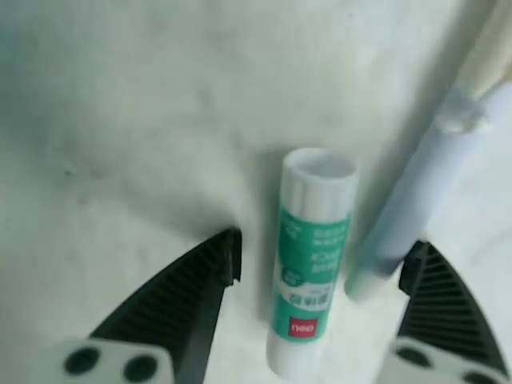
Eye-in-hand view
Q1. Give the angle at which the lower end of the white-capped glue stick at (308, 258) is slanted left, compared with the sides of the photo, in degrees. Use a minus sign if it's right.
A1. 8

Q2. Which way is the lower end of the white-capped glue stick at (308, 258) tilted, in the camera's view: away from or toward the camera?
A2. Away from the camera

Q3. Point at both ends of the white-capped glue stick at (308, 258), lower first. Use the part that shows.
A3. (291, 381) and (324, 149)

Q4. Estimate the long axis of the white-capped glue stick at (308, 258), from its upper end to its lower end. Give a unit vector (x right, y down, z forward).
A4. (-0.05, 0.88, 0.46)

